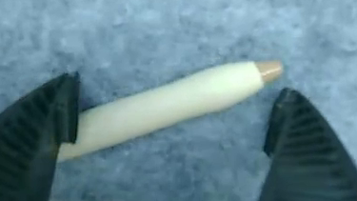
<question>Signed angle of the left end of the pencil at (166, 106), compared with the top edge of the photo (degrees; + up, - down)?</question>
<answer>-20</answer>
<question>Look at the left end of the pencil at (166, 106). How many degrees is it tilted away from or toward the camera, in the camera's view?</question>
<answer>9° away from the camera</answer>
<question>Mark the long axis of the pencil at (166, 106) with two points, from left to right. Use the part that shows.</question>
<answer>(53, 146) and (281, 65)</answer>
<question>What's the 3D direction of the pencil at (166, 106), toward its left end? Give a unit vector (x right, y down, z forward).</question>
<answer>(-0.93, 0.34, 0.11)</answer>
